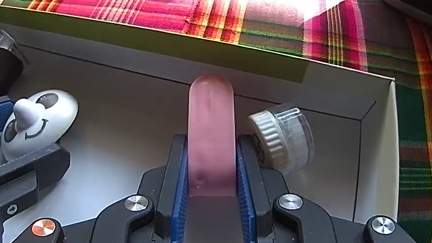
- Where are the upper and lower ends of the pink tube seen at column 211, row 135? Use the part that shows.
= column 210, row 74 and column 211, row 196
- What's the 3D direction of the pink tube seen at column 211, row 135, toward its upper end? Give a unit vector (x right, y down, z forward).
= x=-0.01, y=-0.95, z=0.32
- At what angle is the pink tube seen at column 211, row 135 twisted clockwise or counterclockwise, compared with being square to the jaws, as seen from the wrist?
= 0 degrees
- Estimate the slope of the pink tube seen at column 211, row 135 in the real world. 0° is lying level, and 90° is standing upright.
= 8 degrees
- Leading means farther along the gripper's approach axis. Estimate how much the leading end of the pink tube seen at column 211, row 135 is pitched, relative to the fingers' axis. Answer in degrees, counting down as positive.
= -47
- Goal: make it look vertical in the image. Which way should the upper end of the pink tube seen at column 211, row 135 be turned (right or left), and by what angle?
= 0 degrees
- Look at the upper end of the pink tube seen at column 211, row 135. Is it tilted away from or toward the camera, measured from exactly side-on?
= away
